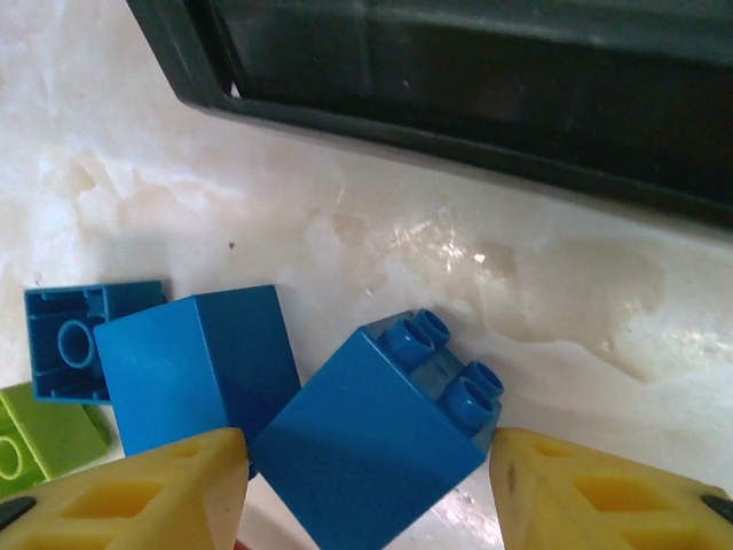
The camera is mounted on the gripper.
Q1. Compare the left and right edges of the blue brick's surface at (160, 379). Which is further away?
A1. The left edge

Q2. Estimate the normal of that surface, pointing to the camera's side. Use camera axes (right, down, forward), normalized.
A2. [-0.35, 0.05, -0.94]

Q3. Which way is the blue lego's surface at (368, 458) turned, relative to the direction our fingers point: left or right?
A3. Left

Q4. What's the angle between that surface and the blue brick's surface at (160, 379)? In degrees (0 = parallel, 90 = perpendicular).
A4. 1°

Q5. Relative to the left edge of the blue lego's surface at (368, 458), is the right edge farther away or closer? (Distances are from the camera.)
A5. Closer

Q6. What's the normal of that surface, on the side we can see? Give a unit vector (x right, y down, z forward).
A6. [-0.33, 0.06, -0.94]

